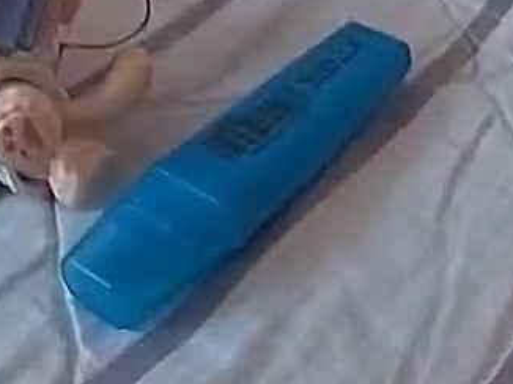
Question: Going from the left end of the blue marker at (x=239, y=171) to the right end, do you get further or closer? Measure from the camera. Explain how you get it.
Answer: Ends: right (x=395, y=31); left (x=80, y=306)
Axis, left to right (right, down, forward): (0.61, -0.56, 0.56)
Result: Further.

